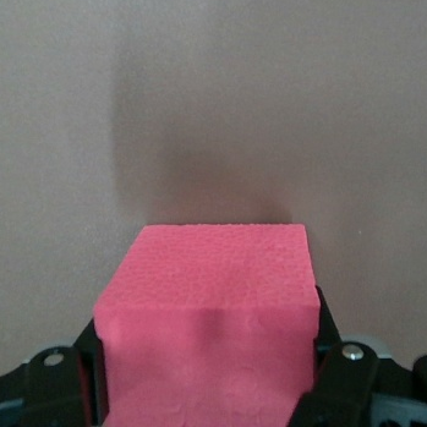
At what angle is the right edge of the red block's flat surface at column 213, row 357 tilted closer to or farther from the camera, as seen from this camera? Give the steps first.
Normal (right, down, forward): (-0.05, 0.25, -0.97)
Result: 3 degrees closer to the camera
